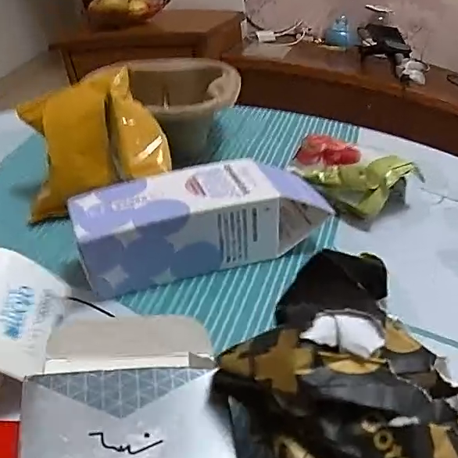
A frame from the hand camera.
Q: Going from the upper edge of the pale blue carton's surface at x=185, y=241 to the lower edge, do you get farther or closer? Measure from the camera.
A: Farther
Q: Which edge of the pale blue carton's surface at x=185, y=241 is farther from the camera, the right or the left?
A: Right
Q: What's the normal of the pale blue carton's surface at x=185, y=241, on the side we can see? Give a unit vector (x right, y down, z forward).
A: [0.33, 0.50, -0.80]
